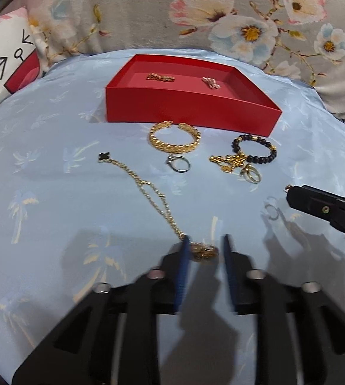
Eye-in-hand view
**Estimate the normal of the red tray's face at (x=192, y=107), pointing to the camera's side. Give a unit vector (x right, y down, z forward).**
[0.06, 0.79, -0.60]

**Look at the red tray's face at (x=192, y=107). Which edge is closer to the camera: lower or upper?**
upper

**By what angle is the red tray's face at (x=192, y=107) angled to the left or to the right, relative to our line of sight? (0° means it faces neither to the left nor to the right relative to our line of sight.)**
right by 7°

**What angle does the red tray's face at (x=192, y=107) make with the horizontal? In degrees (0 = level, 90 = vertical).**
90°

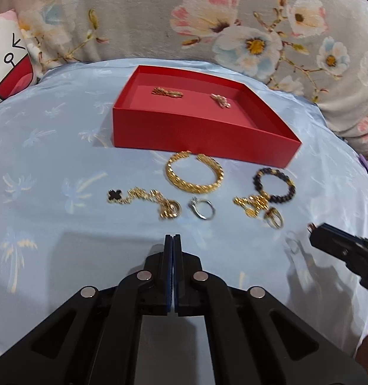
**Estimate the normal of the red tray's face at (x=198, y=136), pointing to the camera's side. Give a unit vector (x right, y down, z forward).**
[0.08, 0.77, -0.63]

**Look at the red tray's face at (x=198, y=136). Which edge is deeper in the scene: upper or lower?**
lower

